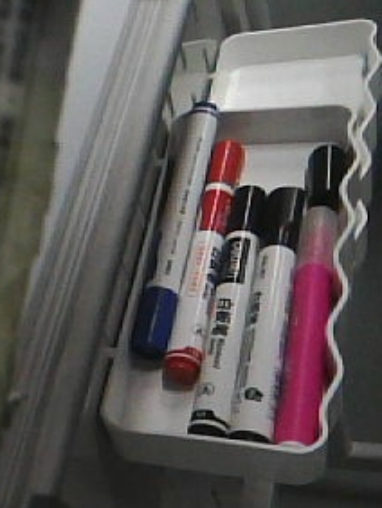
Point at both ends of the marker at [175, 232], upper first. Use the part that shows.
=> [206, 101] and [147, 357]
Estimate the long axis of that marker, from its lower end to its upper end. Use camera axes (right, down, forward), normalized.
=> (0.15, -0.78, 0.61)
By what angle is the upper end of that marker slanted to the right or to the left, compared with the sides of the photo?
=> right by 13 deg
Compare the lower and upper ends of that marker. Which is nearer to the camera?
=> lower
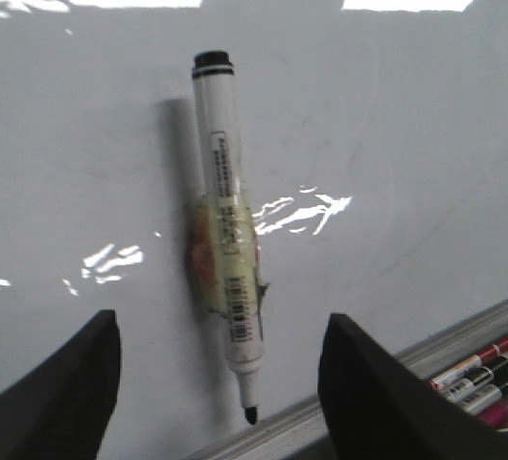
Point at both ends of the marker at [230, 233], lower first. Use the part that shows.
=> [252, 424] and [210, 51]
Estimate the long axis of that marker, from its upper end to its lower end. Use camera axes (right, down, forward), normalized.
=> (0.10, 0.98, 0.14)
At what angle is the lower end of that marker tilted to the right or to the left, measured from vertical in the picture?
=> right by 6 deg
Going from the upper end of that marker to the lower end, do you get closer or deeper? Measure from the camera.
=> deeper
